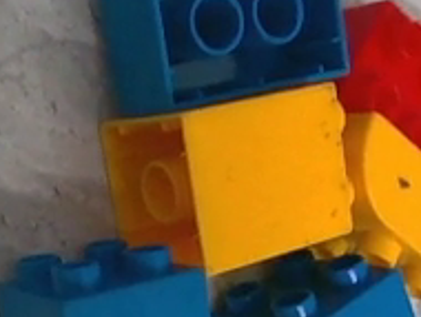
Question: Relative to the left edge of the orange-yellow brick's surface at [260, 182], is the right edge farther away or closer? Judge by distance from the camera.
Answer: Farther away

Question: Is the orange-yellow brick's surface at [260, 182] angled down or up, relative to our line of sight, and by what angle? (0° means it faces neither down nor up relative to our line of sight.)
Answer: Up by 1°

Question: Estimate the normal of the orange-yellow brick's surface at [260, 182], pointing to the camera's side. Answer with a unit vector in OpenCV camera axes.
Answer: x=0.58, y=-0.04, z=-0.81

